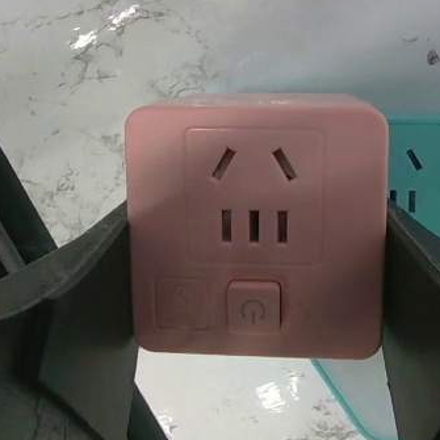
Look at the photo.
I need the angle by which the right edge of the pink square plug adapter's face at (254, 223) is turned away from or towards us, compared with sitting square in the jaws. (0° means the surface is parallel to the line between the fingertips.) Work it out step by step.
Normal (right, down, forward): [-0.12, 0.23, -0.97]
Line between the fingertips: [1.00, 0.00, -0.09]
Result: 2 degrees towards
